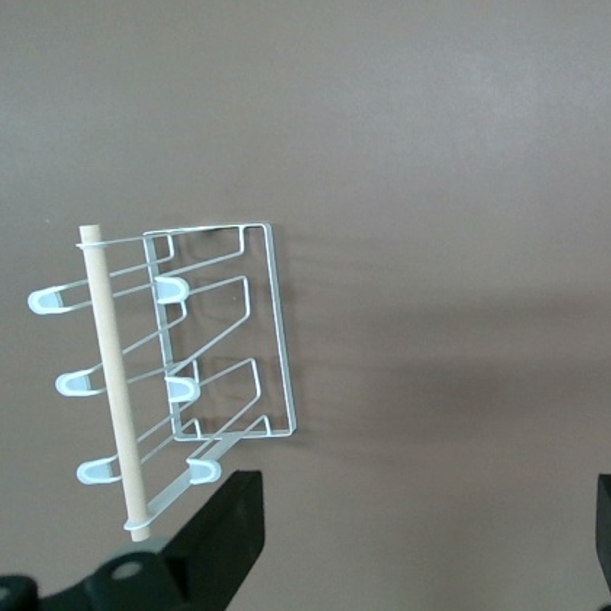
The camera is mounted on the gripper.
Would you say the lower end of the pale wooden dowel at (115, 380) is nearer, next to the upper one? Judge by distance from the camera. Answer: no
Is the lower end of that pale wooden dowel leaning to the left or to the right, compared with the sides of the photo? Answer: right
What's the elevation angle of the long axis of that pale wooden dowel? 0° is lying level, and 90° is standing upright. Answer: 1°
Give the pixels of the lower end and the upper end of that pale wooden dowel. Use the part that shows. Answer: (143, 540) and (89, 225)
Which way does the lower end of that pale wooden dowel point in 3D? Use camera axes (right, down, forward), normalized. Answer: x=0.12, y=0.98, z=0.18
